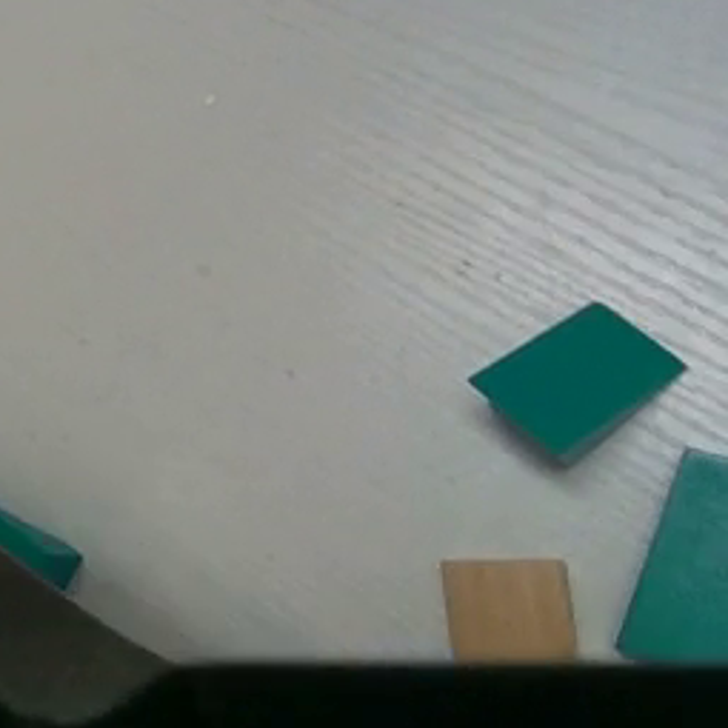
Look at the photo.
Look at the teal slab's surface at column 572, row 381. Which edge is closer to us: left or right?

Left.

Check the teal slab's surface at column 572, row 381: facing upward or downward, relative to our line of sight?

Up.

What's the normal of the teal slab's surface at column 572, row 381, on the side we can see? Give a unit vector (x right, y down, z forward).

(0.32, -0.60, -0.73)

